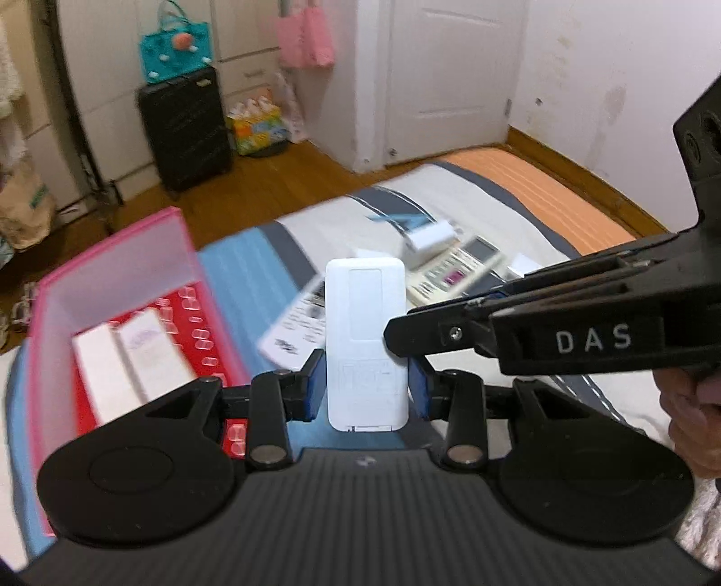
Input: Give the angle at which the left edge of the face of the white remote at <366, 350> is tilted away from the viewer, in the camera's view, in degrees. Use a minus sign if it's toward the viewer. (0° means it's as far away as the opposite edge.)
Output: -1
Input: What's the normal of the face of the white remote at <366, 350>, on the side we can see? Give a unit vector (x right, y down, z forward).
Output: [0.00, -0.16, -0.99]
